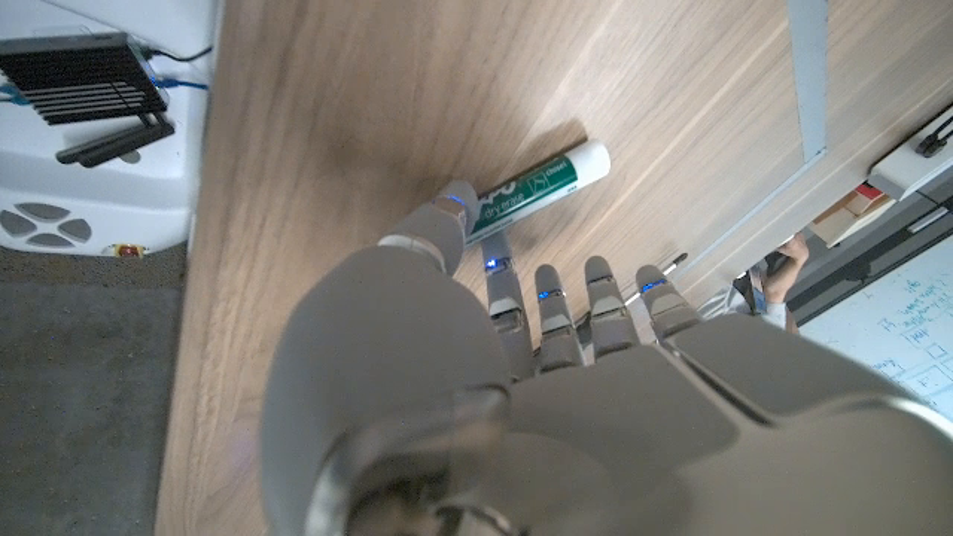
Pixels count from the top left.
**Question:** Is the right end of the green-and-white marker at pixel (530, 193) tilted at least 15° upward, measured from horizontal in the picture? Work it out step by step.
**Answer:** Ends: right (607, 151); left (461, 230)
Result: yes

